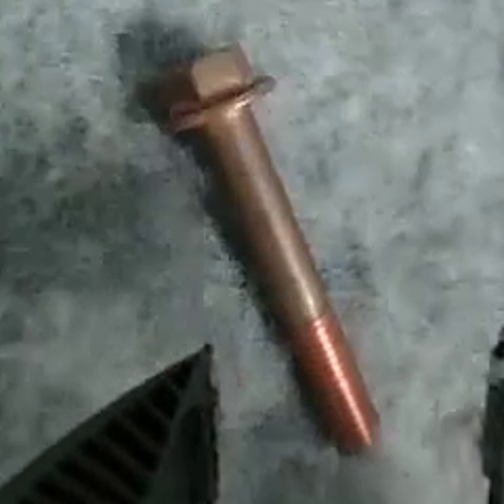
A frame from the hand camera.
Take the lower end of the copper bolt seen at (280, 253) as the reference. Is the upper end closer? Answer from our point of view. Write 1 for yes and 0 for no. 1
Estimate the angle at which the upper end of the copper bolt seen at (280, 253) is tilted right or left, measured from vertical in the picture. 23 deg left
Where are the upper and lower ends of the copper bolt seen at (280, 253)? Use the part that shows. (198, 58) and (362, 449)
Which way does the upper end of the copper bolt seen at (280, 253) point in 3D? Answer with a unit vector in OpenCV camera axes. [-0.38, -0.89, -0.24]
